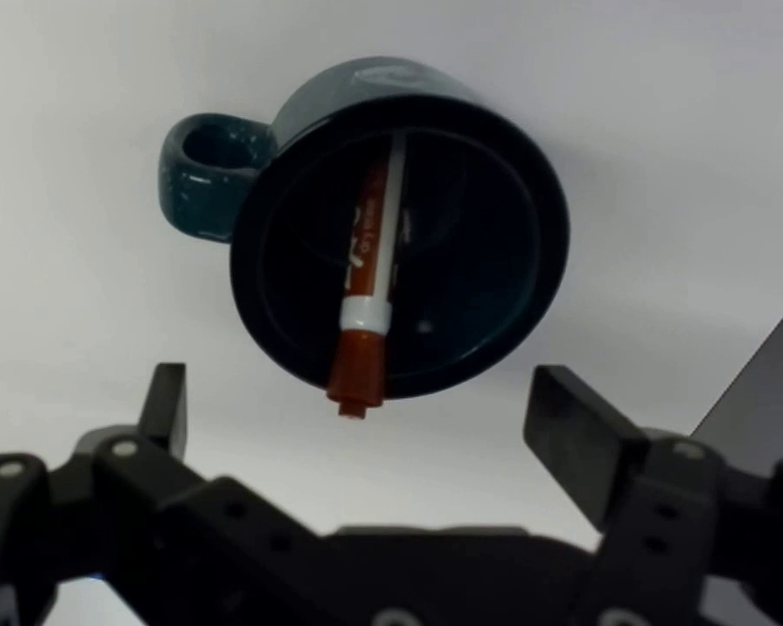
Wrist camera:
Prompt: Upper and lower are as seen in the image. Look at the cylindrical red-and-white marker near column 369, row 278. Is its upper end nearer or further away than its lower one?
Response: Further away

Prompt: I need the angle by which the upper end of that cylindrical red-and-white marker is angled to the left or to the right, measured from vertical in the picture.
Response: 7° right

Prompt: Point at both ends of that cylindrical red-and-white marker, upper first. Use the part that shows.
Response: column 388, row 134 and column 351, row 417

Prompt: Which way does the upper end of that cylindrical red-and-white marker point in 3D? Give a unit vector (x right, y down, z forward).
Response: (0.11, -0.96, 0.26)

